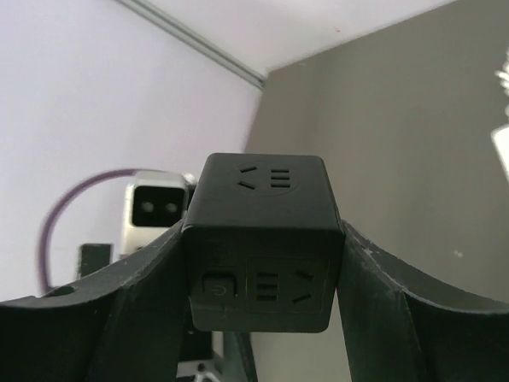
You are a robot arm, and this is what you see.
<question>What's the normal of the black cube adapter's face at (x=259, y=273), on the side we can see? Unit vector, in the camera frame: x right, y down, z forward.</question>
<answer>[-0.04, 0.46, -0.89]</answer>
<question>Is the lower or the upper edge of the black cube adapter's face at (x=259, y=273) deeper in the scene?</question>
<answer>Lower</answer>
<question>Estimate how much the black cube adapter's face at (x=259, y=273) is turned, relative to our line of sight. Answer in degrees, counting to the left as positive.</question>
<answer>2</answer>
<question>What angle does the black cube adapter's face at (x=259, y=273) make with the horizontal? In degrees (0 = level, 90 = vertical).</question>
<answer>68°</answer>
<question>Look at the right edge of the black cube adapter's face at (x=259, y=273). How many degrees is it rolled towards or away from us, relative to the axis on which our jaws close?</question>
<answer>0°</answer>
